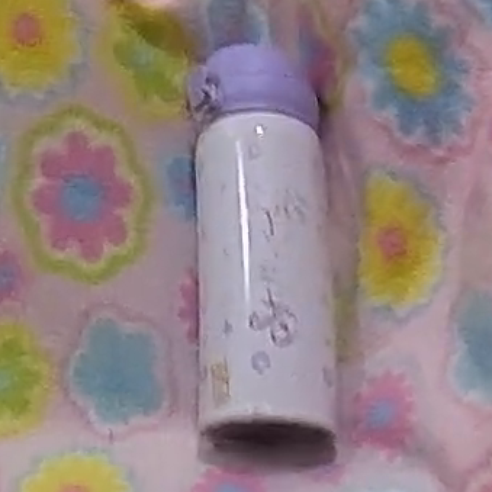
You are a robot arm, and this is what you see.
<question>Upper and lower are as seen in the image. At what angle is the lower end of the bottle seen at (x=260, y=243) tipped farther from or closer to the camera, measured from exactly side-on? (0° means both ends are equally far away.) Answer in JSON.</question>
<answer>{"direction": "closer", "degrees": 26}</answer>
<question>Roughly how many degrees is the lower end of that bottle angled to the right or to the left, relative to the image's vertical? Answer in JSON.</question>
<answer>{"direction": "right", "degrees": 1}</answer>
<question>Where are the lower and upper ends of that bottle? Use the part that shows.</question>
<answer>(x=260, y=442) and (x=250, y=45)</answer>
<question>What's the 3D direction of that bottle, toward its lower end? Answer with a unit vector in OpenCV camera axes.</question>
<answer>(-0.01, 0.91, -0.42)</answer>
